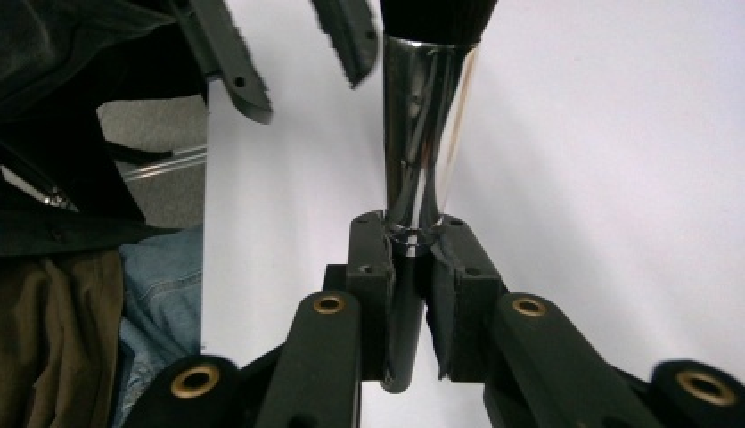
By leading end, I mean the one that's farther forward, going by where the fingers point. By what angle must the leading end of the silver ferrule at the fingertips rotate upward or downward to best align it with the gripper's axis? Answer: Turn it upward by 68 degrees.
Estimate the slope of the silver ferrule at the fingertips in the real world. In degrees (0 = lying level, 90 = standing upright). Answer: 73 degrees.
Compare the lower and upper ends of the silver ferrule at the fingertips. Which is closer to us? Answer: The upper end.
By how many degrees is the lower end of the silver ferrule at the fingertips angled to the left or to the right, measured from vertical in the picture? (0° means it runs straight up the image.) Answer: To the left by 4 degrees.
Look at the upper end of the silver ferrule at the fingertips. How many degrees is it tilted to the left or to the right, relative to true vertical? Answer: To the right by 7 degrees.
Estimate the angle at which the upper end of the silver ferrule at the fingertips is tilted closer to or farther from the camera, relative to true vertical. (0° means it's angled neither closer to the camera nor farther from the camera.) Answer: Farther from the camera by 16 degrees.
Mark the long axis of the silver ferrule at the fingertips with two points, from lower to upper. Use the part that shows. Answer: 411,256 and 428,37
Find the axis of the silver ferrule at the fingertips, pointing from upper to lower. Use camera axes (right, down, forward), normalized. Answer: x=0.01, y=0.77, z=0.64
